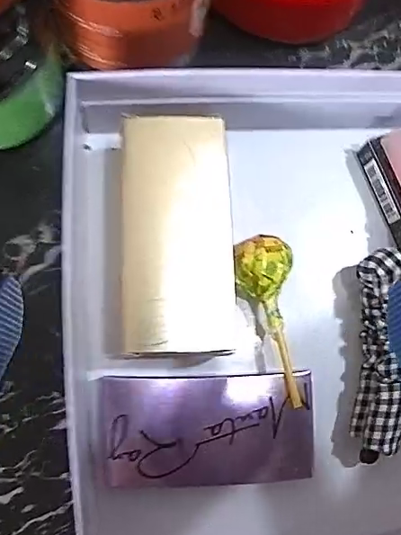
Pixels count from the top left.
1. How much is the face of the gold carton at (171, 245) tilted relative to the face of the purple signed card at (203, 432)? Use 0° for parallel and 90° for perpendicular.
2°.
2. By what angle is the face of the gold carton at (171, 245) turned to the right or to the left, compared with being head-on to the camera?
4° right.
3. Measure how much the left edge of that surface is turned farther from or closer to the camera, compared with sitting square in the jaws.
5° closer.
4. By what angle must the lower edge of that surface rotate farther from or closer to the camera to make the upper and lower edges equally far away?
Turn it 11° farther from the camera.
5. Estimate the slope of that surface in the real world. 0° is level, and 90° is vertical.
1°.
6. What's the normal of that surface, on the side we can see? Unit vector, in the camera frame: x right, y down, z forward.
[0.11, -0.15, -0.98]
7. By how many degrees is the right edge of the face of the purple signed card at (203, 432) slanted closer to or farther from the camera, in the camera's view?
7° farther.
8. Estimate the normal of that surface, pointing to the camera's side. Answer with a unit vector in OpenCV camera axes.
[0.12, -0.13, -0.98]
